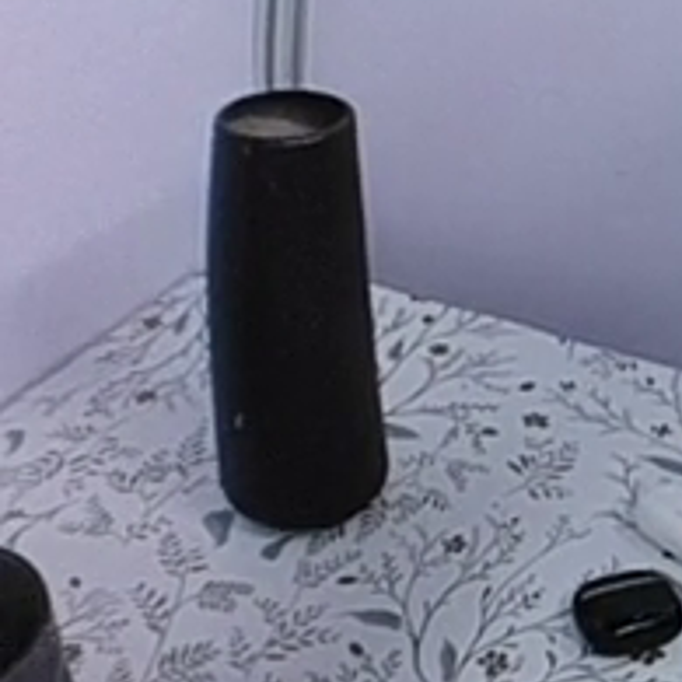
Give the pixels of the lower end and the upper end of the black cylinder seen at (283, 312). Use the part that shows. (309, 530) and (273, 92)
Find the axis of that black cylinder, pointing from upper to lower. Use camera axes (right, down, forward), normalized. x=0.07, y=0.89, z=0.46
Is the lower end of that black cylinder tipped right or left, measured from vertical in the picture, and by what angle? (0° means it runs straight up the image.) 5 degrees right
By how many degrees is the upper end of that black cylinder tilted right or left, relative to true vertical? 1 degree left
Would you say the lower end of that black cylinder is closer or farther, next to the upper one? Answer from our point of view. farther
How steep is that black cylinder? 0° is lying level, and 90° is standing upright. 87 degrees
